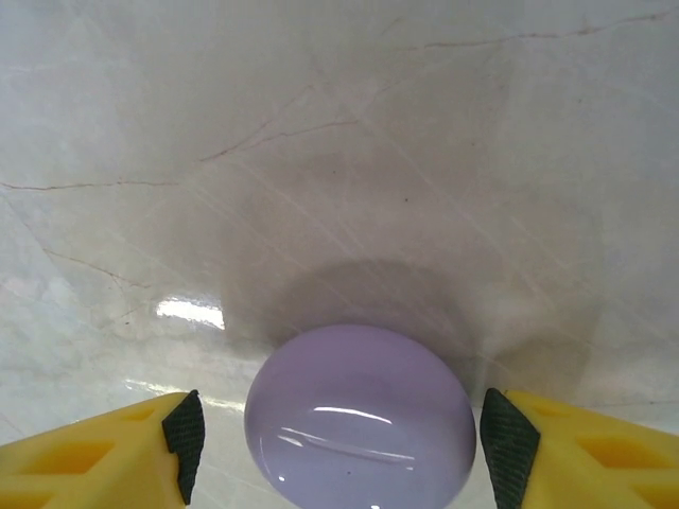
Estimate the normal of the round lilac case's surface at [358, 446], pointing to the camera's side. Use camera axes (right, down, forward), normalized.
(-0.17, 0.35, -0.92)
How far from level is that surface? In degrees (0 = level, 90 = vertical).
4 deg
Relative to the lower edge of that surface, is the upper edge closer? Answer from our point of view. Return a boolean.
true
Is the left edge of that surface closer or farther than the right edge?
farther
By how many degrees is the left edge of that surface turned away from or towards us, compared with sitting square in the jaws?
10 deg away
